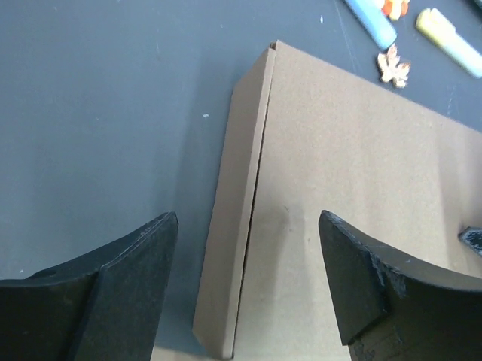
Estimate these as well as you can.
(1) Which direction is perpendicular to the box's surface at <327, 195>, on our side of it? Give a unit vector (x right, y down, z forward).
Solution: x=0.39, y=-0.16, z=-0.91
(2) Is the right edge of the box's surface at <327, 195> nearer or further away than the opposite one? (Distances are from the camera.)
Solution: Further away
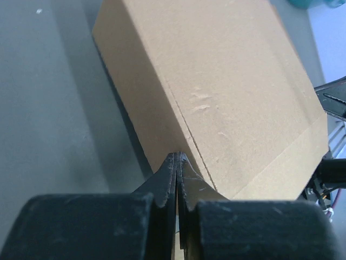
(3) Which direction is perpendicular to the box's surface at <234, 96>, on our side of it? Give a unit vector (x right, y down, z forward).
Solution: x=0.54, y=-0.25, z=-0.80
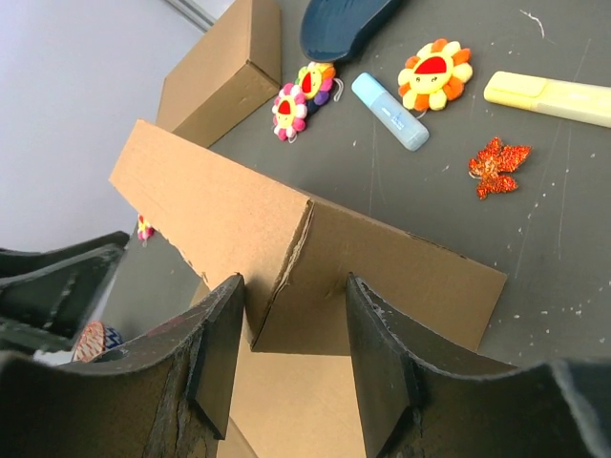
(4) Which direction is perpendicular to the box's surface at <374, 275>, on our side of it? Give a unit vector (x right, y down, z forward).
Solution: x=0.58, y=0.27, z=-0.77
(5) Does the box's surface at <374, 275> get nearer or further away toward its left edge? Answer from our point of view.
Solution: Nearer
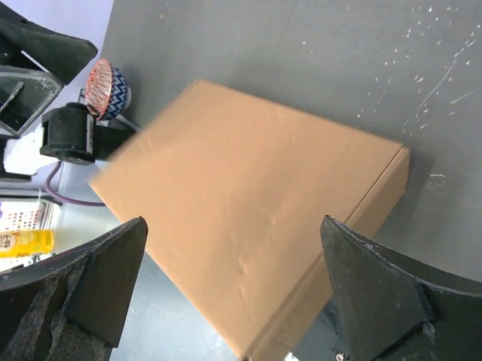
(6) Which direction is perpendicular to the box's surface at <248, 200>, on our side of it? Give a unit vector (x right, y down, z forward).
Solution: x=-0.38, y=-0.52, z=-0.76
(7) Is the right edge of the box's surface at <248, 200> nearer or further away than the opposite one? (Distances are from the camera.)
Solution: Nearer
